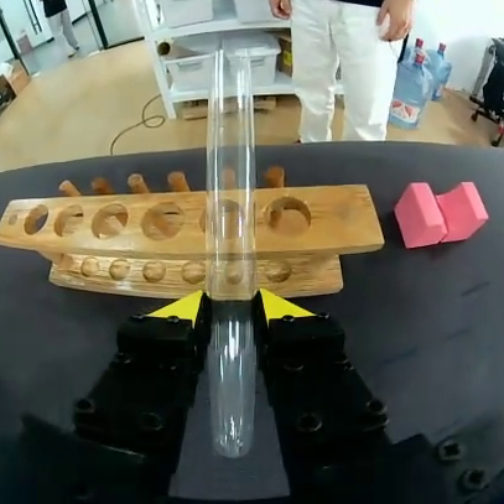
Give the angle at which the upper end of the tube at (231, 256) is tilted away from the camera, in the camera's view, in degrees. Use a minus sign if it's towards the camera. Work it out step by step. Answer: Ends: upper (231, 51); lower (234, 457)
Axis, lower to upper (right, down, forward): x=-0.02, y=-1.00, z=0.02
Result: 1
